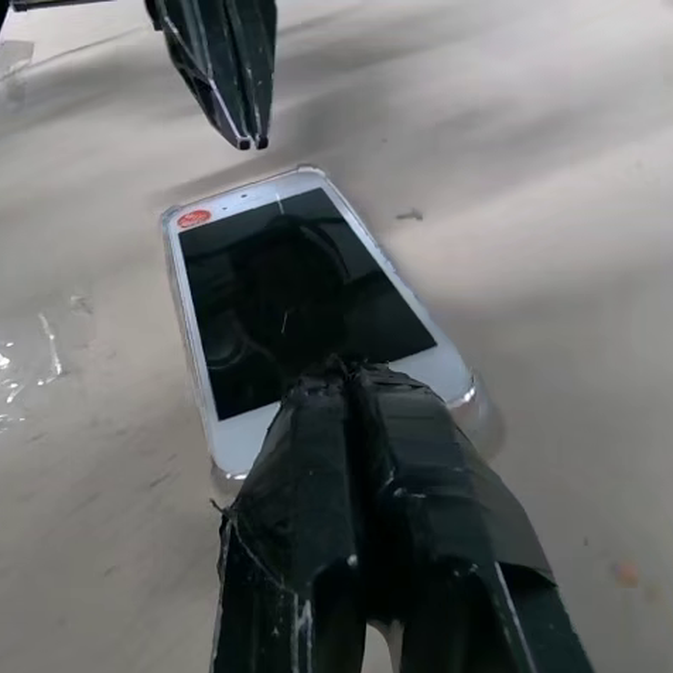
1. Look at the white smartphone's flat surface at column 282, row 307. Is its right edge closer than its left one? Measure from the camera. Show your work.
Normal (right, down, forward): [-0.12, -0.67, -0.73]
Result: Yes
